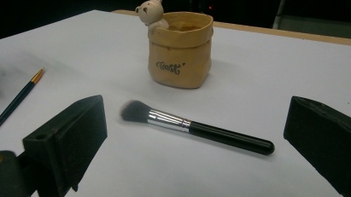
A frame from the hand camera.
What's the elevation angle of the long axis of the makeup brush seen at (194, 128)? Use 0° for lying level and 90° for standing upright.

0°.

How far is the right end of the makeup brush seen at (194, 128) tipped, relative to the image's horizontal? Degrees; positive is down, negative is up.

16

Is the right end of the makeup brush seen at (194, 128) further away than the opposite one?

No.

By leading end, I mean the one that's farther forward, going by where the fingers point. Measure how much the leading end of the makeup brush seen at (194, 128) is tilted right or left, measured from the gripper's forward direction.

67° left.

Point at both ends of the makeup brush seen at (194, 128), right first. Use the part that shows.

(274, 150) and (122, 107)

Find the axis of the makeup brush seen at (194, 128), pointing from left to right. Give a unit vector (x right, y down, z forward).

[0.91, 0.22, -0.35]

